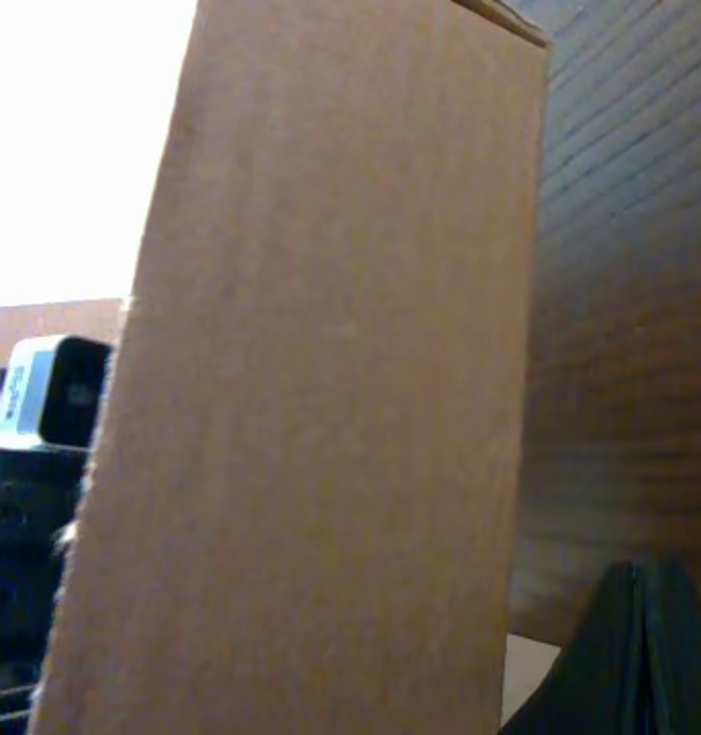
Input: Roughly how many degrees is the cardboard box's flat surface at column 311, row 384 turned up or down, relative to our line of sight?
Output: Up by 8°.
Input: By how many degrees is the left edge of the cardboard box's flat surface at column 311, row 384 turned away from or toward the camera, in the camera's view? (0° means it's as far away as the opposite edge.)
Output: Toward by 5°.
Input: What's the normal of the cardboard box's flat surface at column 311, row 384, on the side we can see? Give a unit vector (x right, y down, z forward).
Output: [0.14, -0.16, -0.98]
